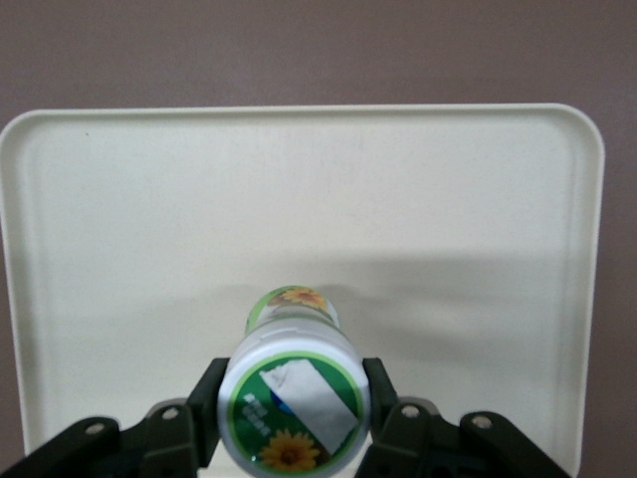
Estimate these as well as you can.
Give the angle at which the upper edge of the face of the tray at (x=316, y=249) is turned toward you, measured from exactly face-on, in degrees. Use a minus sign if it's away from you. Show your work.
Normal (right, down, forward): (-0.04, 0.11, -0.99)
Result: 8
